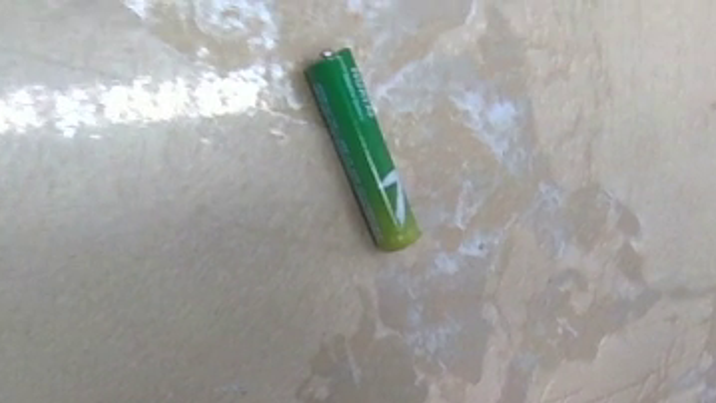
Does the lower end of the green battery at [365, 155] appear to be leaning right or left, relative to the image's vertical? right
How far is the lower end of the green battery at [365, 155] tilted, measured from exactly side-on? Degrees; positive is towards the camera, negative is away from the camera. -7
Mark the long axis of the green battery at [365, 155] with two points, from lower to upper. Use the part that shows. [402, 249] and [325, 53]
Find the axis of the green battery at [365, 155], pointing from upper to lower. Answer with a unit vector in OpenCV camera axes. x=0.39, y=0.91, z=0.17
